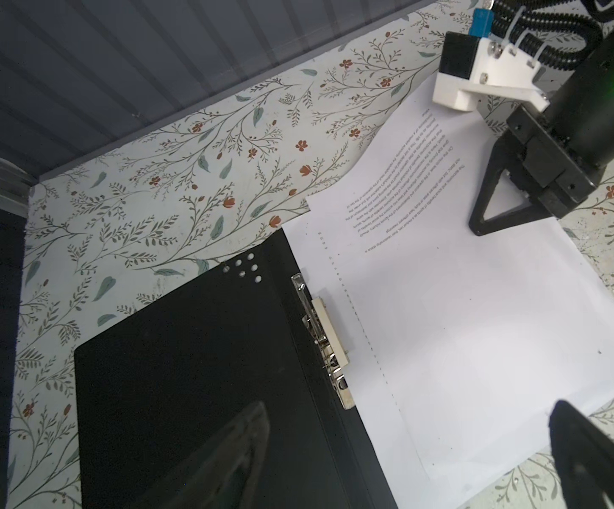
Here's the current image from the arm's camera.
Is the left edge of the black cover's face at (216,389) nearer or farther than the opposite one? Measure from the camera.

farther

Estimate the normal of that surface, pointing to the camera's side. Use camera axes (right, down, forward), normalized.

[-0.42, -0.36, -0.84]

